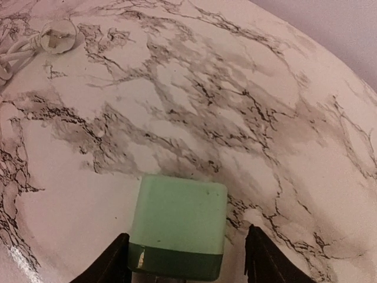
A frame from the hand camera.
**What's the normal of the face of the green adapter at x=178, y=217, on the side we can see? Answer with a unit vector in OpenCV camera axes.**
[0.07, -0.43, -0.90]

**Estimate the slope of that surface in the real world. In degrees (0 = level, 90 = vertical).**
3°.

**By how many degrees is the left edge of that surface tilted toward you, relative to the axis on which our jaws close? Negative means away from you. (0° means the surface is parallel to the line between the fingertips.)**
3

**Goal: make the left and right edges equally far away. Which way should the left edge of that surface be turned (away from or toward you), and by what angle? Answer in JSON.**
{"turn": "away", "degrees": 1}

